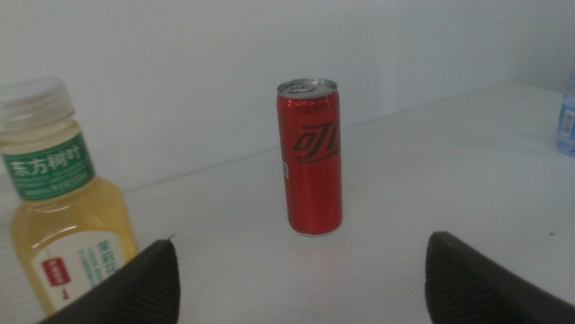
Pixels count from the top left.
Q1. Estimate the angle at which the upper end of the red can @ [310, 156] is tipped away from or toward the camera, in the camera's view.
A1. toward by 32°

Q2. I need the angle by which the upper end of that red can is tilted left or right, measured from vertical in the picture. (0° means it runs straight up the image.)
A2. left by 5°

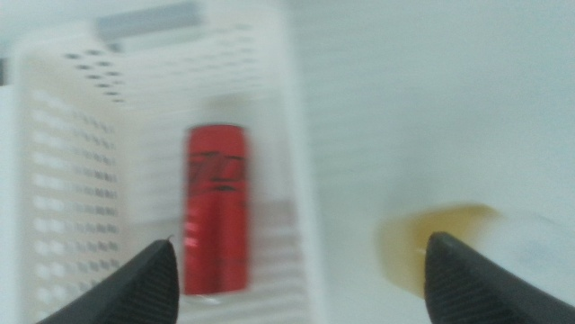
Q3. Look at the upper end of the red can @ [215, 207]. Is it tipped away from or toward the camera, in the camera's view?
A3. away

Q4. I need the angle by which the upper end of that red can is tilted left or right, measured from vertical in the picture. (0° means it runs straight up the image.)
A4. 0°

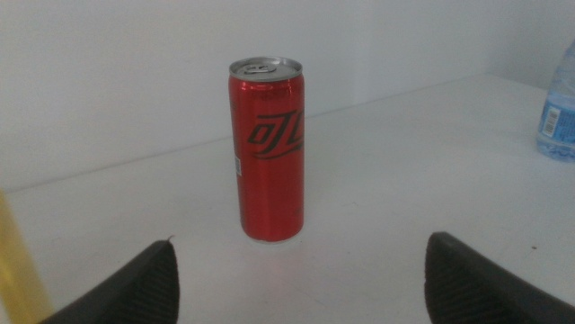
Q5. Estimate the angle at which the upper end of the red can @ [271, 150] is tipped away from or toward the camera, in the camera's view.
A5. toward by 34°

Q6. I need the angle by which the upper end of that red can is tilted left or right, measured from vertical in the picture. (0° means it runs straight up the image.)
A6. left by 2°

